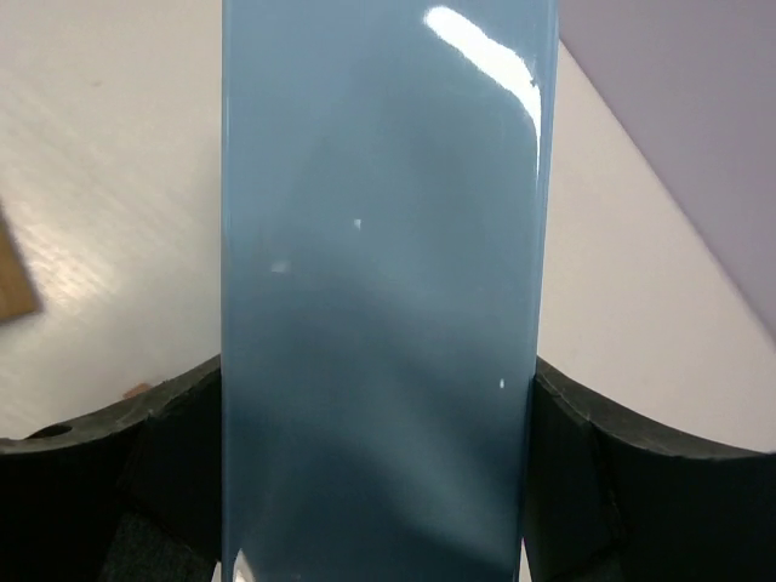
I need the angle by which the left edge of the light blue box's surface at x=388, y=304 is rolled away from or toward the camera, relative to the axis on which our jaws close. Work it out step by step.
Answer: Normal (right, down, forward): [0.06, 0.10, -0.99]
Line between the fingertips: [1.00, 0.00, -0.03]
Result: toward by 5°
